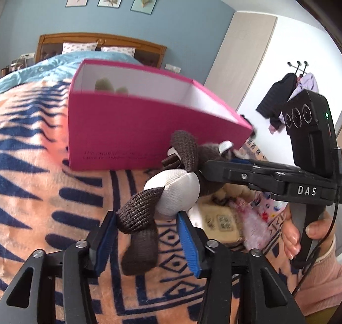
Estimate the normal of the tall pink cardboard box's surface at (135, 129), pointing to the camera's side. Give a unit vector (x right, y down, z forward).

x=0.36, y=0.72, z=-0.59

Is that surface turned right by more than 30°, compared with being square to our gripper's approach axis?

no

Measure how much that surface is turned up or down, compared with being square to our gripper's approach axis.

down by 38°

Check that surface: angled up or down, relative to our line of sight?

down

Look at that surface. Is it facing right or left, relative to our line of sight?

right

